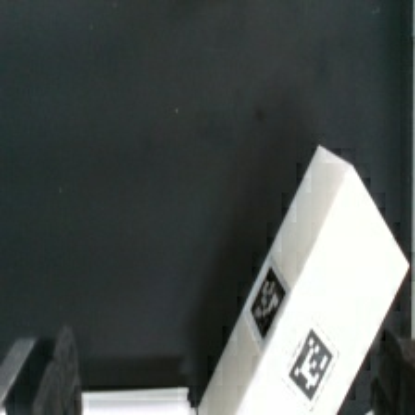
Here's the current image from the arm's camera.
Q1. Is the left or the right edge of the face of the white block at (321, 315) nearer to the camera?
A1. Left.

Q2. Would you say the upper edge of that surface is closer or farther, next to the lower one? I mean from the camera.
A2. Closer.

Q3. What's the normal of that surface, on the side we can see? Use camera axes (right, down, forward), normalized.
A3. x=0.19, y=0.27, z=-0.94

